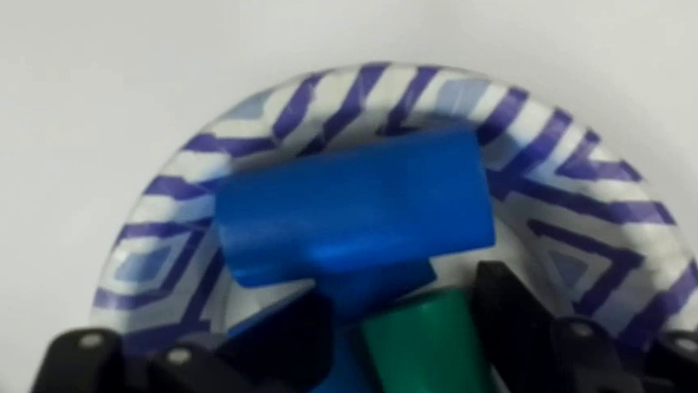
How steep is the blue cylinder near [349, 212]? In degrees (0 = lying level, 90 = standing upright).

1 degree

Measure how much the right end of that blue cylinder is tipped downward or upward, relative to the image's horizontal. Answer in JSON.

{"direction": "up", "degrees": 11}

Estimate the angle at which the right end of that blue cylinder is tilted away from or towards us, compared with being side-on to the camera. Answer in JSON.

{"direction": "towards", "degrees": 4}

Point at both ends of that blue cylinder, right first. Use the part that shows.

[487, 185] and [219, 237]

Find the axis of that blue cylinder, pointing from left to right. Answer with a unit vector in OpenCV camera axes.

(0.98, -0.19, -0.06)

